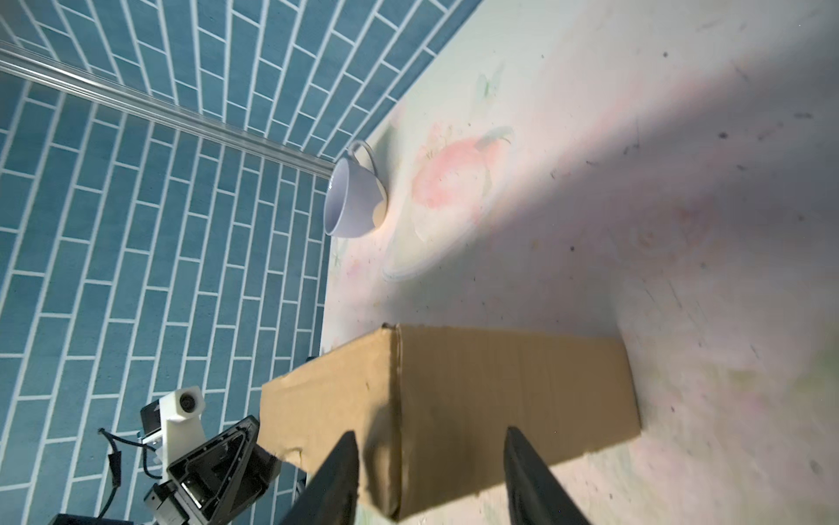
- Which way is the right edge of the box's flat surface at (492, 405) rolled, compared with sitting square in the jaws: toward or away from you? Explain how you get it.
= Normal (right, down, forward): x=0.56, y=-0.29, z=-0.77
Line between the fingertips: x=1.00, y=0.01, z=-0.02
Result: Away from me
